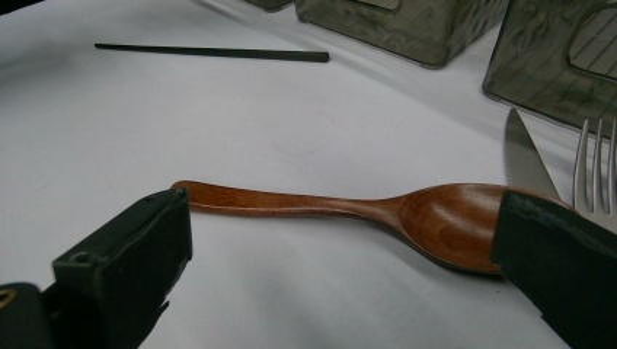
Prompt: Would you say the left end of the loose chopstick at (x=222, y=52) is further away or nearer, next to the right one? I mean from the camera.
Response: Further away.

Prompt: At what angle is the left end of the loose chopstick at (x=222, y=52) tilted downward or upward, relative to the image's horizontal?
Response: 3 degrees up.

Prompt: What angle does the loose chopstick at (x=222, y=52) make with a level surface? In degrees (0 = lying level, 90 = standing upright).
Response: 0 degrees.

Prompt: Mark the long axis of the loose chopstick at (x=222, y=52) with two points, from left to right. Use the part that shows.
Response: (x=95, y=46) and (x=329, y=57)

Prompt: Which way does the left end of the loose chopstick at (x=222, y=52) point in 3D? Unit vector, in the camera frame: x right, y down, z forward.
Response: [-0.93, -0.17, 0.31]

